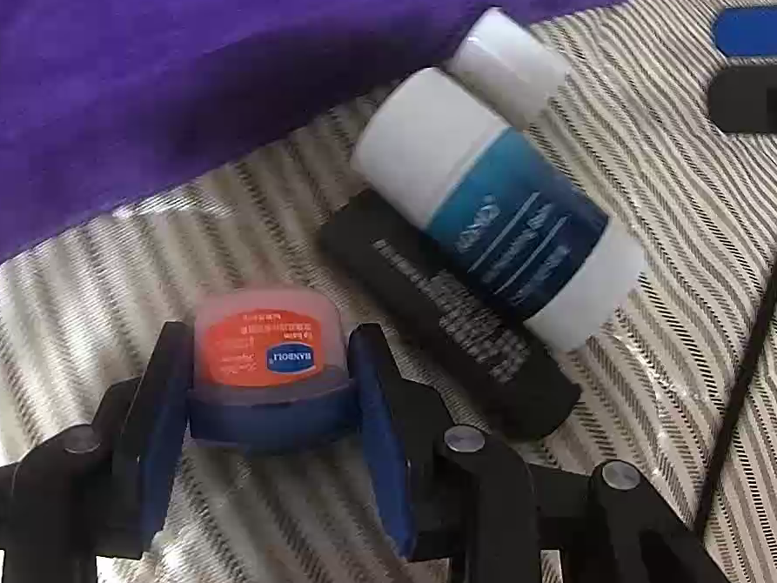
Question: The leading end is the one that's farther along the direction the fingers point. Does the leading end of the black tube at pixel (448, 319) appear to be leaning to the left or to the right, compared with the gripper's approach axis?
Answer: Left

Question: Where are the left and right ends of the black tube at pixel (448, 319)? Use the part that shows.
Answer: (335, 209) and (558, 428)

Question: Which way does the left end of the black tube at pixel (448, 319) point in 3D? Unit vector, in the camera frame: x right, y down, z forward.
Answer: x=-0.71, y=-0.70, z=0.06

